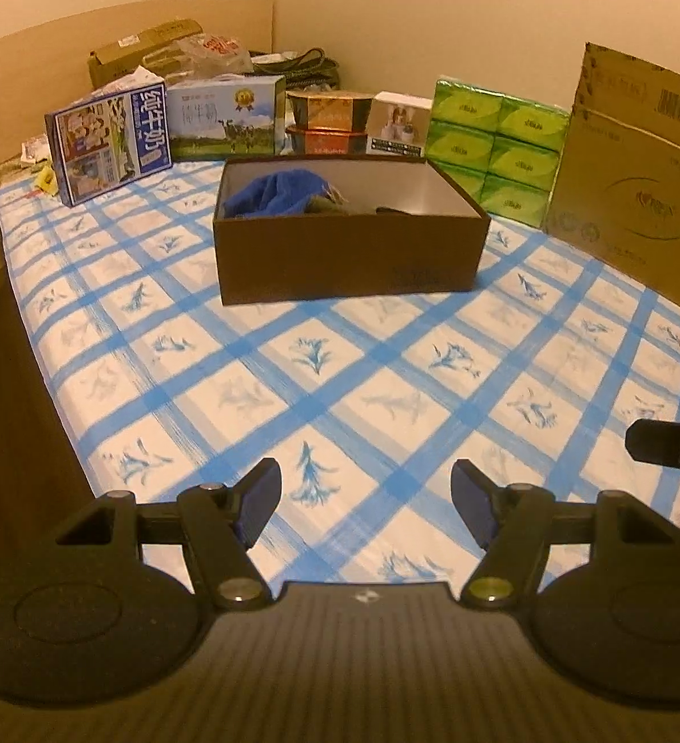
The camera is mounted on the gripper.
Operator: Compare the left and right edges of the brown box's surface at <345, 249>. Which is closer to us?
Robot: left
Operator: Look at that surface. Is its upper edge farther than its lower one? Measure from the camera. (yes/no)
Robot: no
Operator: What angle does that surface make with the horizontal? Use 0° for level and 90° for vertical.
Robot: 89°
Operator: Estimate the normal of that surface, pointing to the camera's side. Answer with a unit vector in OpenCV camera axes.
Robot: x=0.17, y=0.71, z=-0.68
